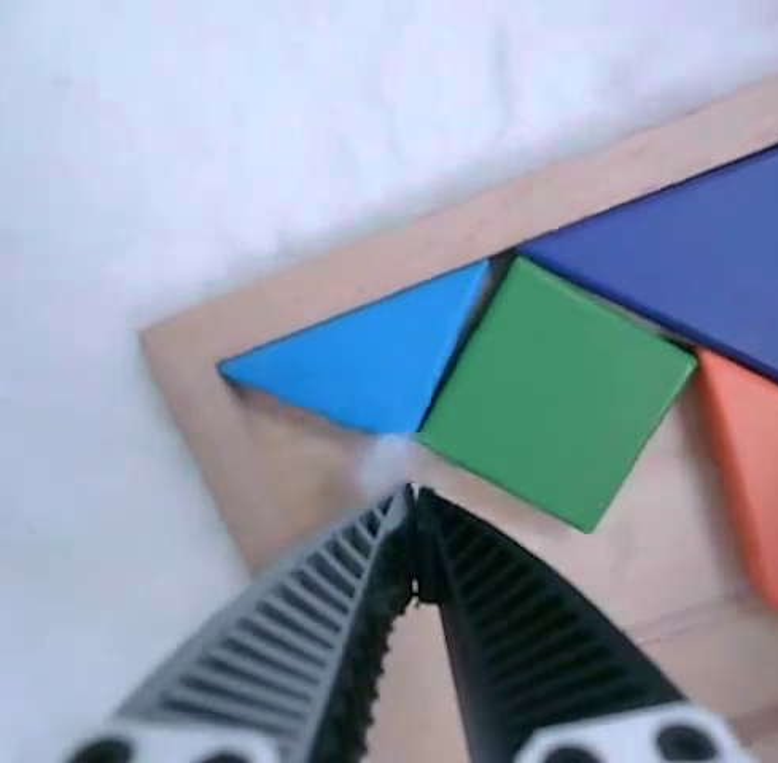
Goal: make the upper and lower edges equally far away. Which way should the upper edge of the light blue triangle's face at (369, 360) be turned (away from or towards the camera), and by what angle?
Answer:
turn it 7 degrees away from the camera
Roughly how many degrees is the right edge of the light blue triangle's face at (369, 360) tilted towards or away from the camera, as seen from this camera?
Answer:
7 degrees towards
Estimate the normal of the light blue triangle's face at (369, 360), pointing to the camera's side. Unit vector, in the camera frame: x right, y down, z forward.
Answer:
[-0.09, 0.14, -0.99]
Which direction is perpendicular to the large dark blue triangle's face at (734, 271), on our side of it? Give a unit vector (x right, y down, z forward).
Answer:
[-0.07, 0.17, -0.98]
